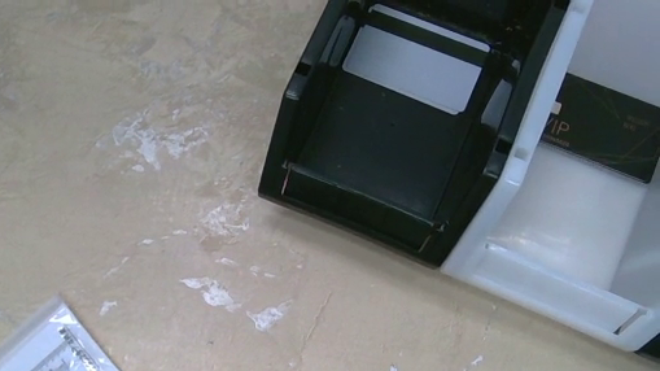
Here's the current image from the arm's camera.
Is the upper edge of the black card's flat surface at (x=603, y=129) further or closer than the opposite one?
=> Further.
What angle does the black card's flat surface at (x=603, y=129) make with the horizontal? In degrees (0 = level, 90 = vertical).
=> 2 degrees.
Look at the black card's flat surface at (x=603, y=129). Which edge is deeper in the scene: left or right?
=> Right.
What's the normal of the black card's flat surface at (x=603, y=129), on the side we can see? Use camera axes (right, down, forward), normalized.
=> (0.11, -0.34, -0.94)
